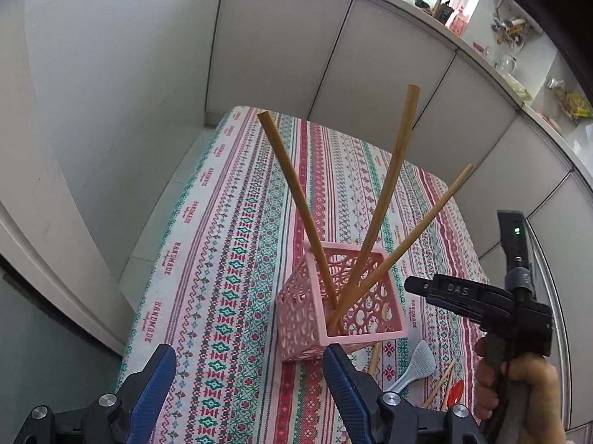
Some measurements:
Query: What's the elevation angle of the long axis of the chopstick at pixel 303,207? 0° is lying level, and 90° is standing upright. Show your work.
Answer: Ends: upper 262,111; lower 335,307
Axis, lower to upper (right, down, forward): (-0.31, -0.83, -0.46)
Up: (0.33, -0.63, -0.70)
Result: 48°
